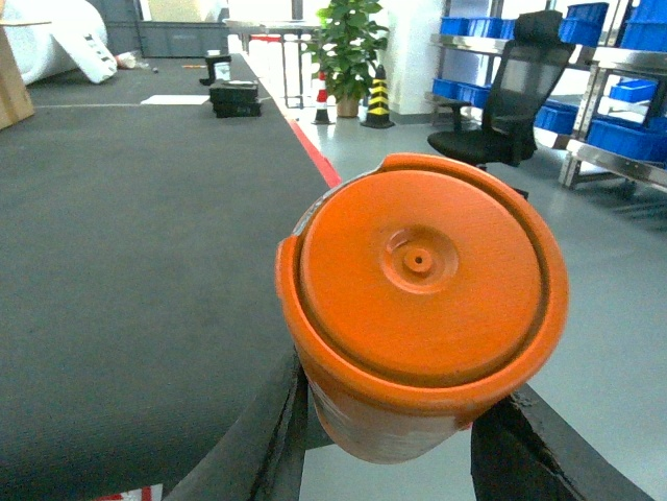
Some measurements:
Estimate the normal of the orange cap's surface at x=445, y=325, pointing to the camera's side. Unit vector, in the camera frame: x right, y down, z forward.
[-0.03, -0.35, -0.94]
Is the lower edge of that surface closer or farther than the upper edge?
closer
